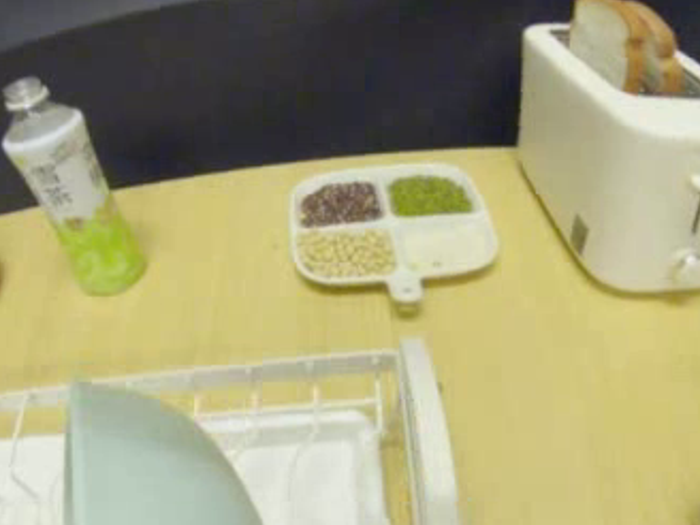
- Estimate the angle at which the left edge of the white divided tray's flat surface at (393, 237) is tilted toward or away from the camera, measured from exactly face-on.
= Away by 6 deg.
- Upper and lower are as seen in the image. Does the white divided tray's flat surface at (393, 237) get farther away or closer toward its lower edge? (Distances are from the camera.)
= Closer.
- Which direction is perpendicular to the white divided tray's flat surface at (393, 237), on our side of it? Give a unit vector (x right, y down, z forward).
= x=-0.11, y=-0.75, z=-0.65
